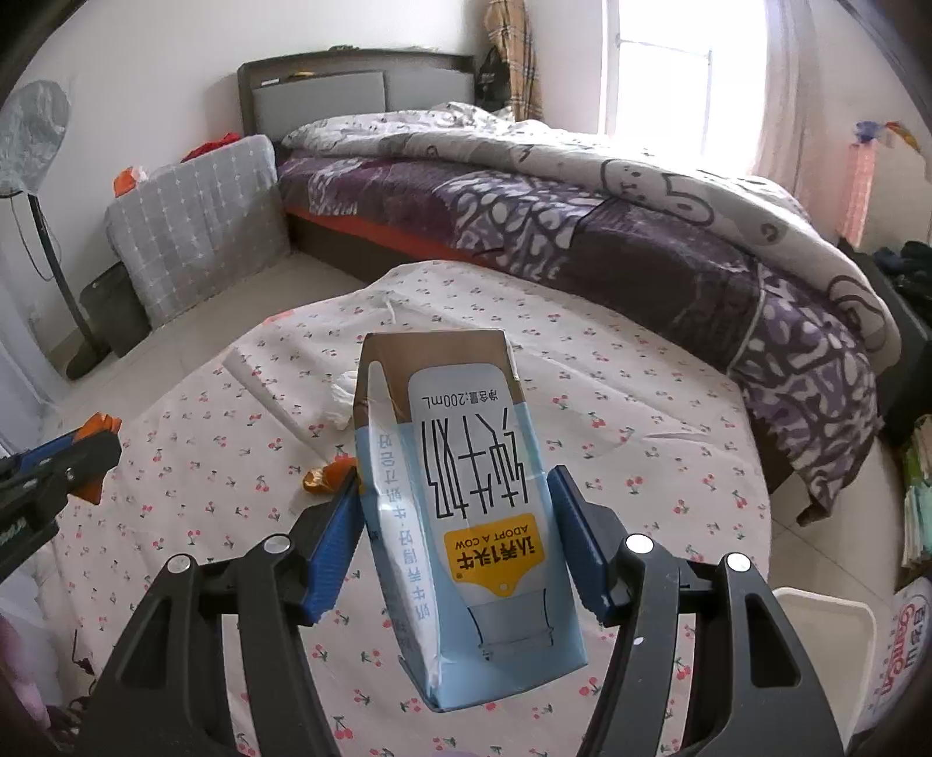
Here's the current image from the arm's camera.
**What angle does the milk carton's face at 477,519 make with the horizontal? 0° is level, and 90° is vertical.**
21 deg

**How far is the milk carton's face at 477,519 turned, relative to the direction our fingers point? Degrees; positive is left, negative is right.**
-11

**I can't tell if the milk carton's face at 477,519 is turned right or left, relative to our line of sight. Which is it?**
right

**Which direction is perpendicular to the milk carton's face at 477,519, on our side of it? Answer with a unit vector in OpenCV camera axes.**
x=0.17, y=-0.45, z=-0.88

